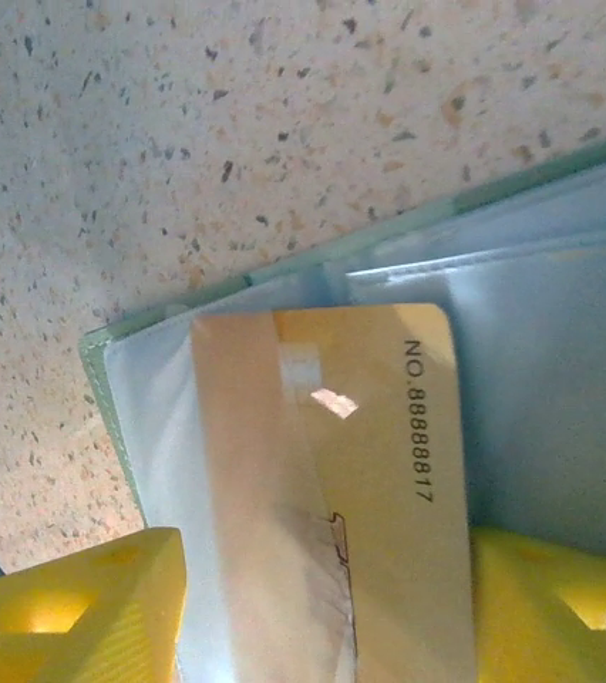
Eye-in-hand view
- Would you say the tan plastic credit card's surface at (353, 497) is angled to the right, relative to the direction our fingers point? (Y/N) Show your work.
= Normal (right, down, forward): x=-0.59, y=0.17, z=-0.79
Fingers: x=0.02, y=-0.43, z=0.90
Result: N
